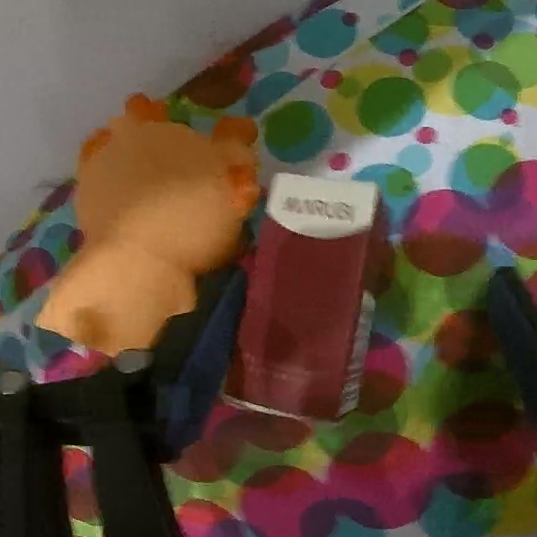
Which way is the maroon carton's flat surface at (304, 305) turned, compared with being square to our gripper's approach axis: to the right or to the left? to the left
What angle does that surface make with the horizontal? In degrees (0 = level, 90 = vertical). 1°
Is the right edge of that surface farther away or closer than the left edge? closer
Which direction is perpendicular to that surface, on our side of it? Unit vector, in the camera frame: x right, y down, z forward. (-0.33, -0.21, -0.92)
